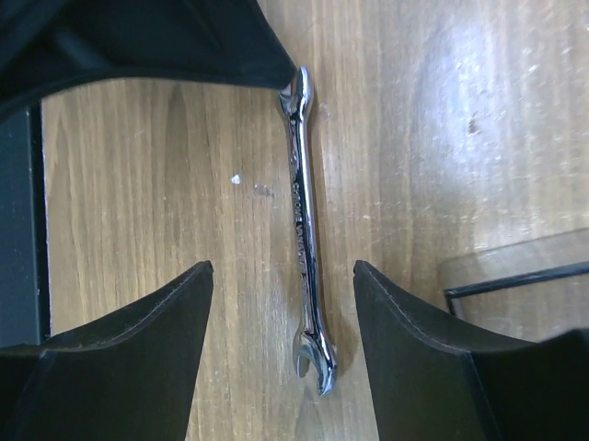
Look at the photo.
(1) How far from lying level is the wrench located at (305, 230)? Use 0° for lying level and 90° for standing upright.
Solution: 1°
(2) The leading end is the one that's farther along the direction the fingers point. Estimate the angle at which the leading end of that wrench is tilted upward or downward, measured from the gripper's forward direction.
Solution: Up by 42°
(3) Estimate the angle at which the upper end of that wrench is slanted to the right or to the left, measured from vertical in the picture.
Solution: Left by 4°
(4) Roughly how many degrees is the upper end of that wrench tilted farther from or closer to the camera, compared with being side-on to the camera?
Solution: Closer by 4°
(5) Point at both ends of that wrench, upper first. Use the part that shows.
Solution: (293, 68) and (316, 395)
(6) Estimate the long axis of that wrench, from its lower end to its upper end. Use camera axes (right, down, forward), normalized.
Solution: x=-0.07, y=-1.00, z=-0.03
